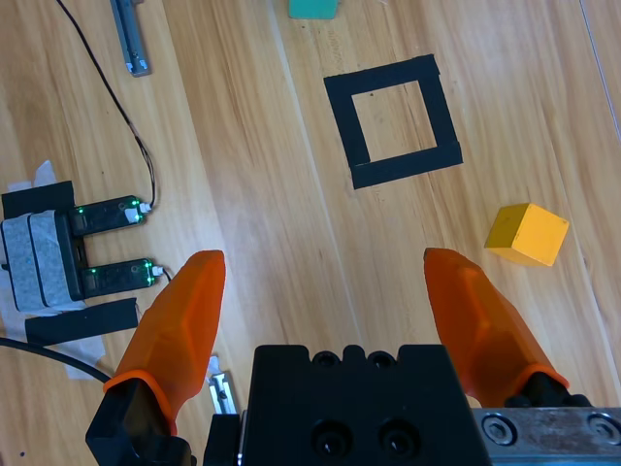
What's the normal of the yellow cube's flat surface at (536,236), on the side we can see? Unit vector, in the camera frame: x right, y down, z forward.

[0.06, -0.05, -1.00]

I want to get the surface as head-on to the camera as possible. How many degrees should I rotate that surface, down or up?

Turn it down by 3°.

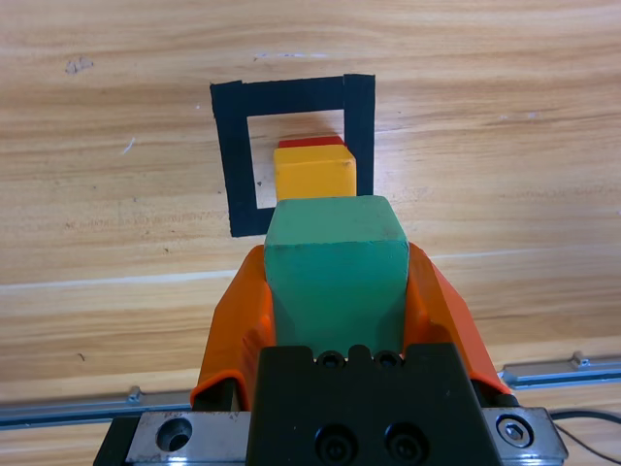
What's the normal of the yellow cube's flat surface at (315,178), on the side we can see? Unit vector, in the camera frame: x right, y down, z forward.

[0.07, 0.38, -0.92]

